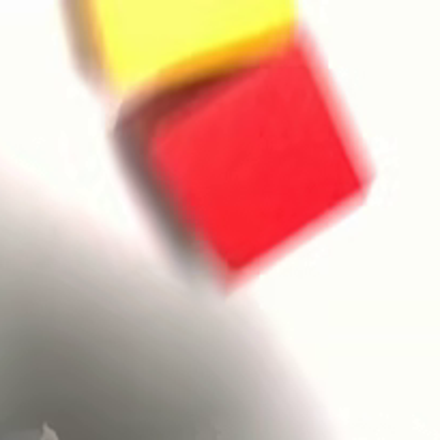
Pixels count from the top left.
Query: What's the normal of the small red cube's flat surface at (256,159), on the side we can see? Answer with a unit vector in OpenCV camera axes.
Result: (0.22, 0.16, -0.96)
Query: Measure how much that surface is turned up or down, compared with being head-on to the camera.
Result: 6° down
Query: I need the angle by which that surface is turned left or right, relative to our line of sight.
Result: 15° right
